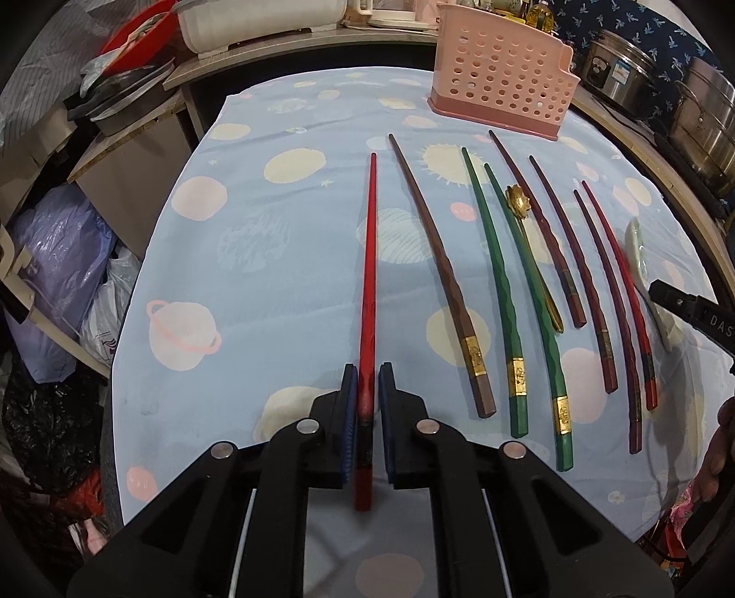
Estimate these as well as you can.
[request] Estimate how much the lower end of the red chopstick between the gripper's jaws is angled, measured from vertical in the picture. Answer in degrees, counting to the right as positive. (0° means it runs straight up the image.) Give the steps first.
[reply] Ends: lower (x=362, y=511); upper (x=374, y=152)
Result: -2
